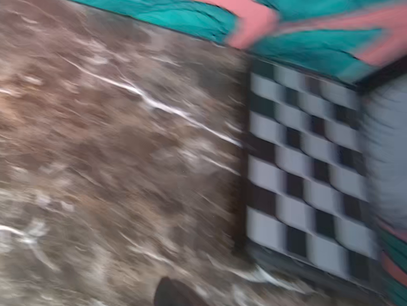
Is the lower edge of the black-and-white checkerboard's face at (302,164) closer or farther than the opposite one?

closer

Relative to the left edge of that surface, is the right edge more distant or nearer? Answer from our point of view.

more distant

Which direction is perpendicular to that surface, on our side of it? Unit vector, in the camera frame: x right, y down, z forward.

(0.55, -0.37, -0.75)

